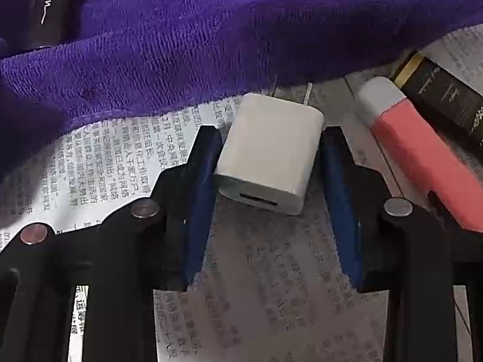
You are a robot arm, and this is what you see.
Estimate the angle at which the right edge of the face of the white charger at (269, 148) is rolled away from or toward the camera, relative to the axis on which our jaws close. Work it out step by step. Normal (right, down, forward): x=-0.02, y=-0.28, z=-0.96
Line between the fingertips: x=1.00, y=0.01, z=-0.06
Result: Away by 2°.
